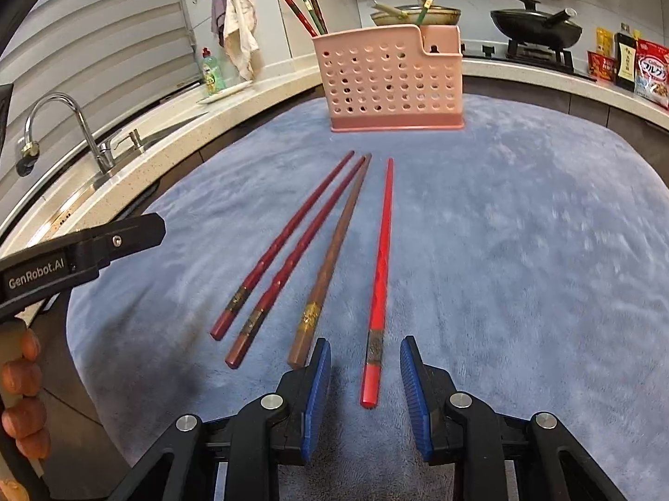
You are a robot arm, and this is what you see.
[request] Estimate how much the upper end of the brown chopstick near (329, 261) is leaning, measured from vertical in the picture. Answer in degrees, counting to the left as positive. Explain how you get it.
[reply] Ends: upper (369, 154); lower (293, 369)
Result: -19
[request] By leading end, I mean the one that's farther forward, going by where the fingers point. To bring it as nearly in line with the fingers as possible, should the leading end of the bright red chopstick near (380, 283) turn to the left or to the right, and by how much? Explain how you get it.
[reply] Ends: upper (390, 158); lower (368, 408)
Axis, lower to upper (right, down, forward): [0.17, -0.68, 0.71]
Fingers: [0.10, -0.17, 0.98]
Result: Turn it 7 degrees left.
